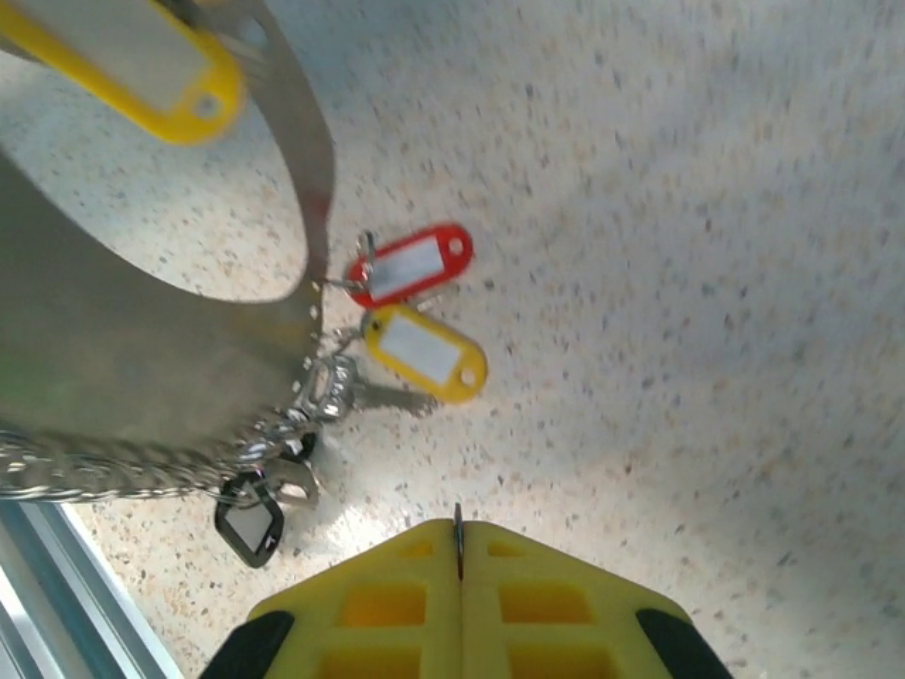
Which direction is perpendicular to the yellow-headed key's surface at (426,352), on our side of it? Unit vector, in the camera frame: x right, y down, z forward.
[-0.32, -0.14, -0.94]

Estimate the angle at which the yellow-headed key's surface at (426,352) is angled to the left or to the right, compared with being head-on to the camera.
To the left by 21 deg

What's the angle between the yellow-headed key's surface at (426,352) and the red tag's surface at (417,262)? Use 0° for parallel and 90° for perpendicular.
2 deg

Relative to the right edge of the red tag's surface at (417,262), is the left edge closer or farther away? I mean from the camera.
Farther away

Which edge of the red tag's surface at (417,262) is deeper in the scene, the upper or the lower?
The upper edge

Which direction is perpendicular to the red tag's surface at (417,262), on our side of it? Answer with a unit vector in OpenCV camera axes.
[-0.31, -0.18, -0.94]

